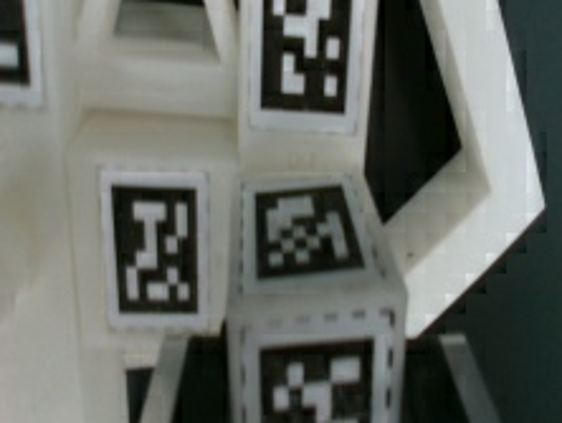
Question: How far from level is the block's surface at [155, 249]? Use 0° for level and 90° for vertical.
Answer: 2°

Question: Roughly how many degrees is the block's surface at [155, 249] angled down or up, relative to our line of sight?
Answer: Down by 28°

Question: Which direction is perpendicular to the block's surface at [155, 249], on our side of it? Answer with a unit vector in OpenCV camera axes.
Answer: [0.04, 0.42, -0.91]

